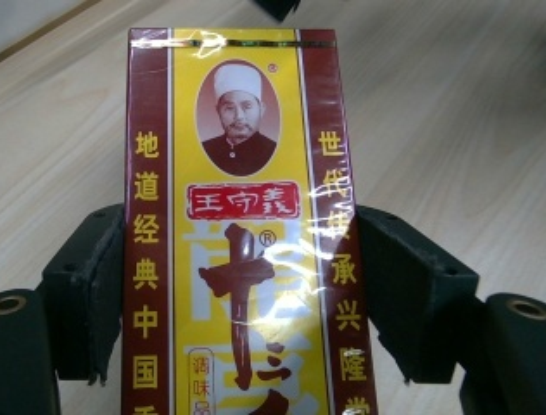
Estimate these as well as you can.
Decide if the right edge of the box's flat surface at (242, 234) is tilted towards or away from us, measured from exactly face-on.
away from us
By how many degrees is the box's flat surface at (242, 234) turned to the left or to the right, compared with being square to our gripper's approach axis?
3 degrees to the right
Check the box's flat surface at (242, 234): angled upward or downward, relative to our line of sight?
upward
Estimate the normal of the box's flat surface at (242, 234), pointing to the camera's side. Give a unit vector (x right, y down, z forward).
(0.21, -0.24, -0.95)
